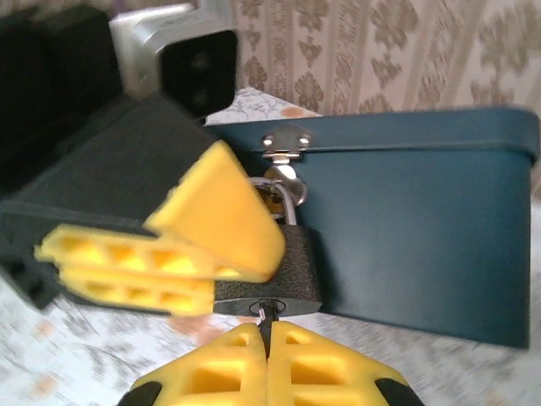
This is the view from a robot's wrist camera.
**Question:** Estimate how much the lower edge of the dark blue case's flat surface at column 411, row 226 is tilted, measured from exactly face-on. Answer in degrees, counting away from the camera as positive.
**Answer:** -10

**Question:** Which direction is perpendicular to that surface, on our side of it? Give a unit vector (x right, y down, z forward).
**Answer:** [-0.37, -0.24, -0.90]

